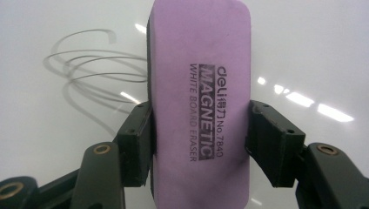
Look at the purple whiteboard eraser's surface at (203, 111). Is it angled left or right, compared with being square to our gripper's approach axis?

right

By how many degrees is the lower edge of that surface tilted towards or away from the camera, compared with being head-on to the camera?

8° away

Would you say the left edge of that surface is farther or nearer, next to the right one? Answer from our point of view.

nearer

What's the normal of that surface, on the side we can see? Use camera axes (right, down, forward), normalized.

(0.20, 0.10, -0.97)

